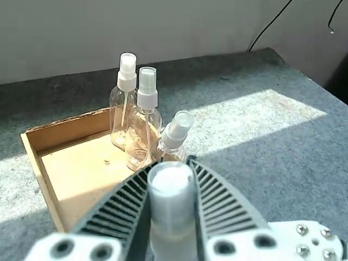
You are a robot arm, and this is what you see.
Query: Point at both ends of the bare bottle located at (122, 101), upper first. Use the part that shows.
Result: (130, 53) and (113, 149)
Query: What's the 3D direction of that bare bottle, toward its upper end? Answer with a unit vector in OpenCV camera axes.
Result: x=0.28, y=-0.67, z=-0.69
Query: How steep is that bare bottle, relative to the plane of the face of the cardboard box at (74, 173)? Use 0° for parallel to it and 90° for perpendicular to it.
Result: 85 deg
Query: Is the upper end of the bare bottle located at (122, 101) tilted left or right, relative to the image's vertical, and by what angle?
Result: 10 deg right
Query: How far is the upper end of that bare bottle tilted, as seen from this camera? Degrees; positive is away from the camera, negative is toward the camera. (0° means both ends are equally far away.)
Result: -43
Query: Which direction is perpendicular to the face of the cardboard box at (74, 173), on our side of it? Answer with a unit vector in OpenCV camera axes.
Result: x=0.20, y=-0.69, z=-0.70
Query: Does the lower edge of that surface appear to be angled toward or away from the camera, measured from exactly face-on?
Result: Toward the camera
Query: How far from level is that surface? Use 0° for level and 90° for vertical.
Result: 1 deg
